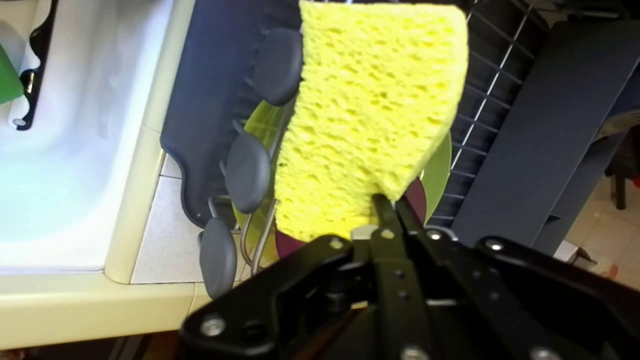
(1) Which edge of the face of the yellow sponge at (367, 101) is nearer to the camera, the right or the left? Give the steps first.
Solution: Normal (right, down, forward): (-0.43, 0.16, -0.89)
Result: right
